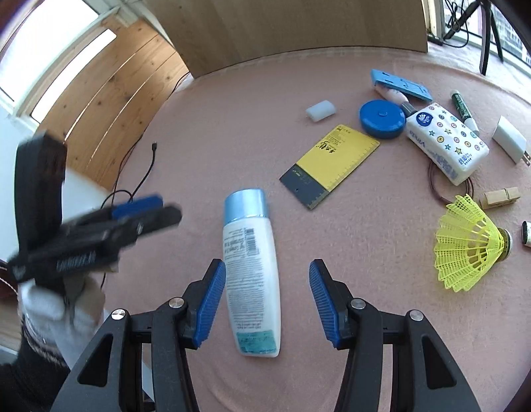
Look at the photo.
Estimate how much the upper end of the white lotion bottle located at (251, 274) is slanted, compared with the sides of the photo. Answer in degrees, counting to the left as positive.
6
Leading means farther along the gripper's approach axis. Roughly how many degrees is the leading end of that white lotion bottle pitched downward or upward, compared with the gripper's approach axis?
53° upward
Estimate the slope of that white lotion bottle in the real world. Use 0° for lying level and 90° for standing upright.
4°
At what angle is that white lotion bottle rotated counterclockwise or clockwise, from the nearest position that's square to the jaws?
8° counterclockwise
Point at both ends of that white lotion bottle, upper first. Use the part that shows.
(243, 189) and (261, 359)
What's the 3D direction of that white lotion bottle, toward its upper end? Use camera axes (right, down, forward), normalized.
x=-0.11, y=-0.91, z=0.39
